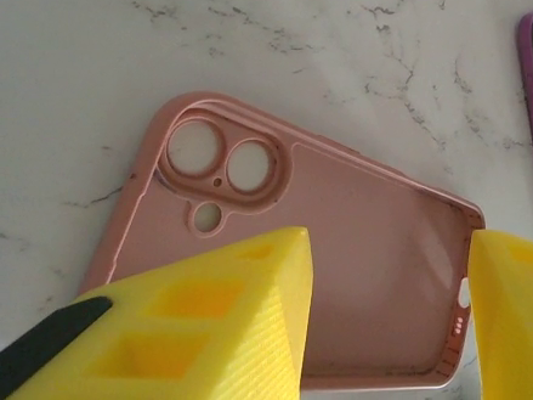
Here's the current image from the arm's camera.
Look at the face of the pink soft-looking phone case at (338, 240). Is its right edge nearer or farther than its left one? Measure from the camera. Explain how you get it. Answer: Normal (right, down, forward): (0.52, 0.13, -0.85)
Result: farther
